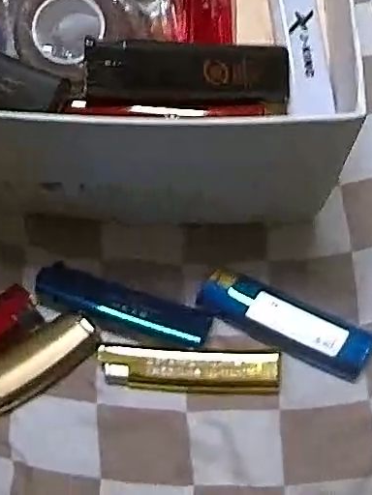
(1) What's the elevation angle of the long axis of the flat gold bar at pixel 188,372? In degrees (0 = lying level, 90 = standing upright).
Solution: 1°
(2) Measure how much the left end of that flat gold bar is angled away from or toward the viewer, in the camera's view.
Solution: Away by 4°
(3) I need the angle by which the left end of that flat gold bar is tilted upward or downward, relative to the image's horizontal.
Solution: Up by 3°
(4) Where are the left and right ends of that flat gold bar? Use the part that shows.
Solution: 95,363 and 281,373
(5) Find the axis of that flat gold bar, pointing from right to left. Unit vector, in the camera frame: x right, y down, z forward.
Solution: (-1.00, -0.04, 0.08)
